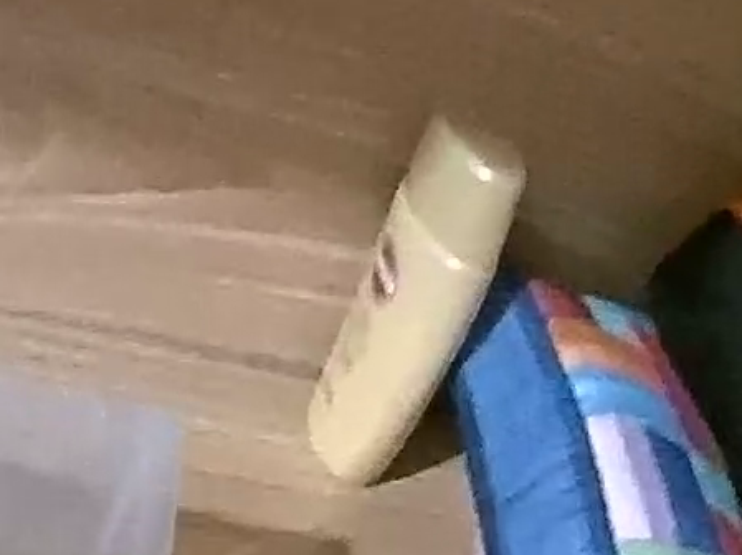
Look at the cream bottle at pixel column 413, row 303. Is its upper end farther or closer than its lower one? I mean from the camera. Closer.
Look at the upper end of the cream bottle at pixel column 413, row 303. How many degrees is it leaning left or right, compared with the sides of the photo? Right by 23 deg.
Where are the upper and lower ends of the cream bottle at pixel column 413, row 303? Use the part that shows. column 478, row 129 and column 334, row 473
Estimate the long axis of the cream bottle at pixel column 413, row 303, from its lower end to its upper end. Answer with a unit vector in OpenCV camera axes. (0.34, -0.81, -0.48)
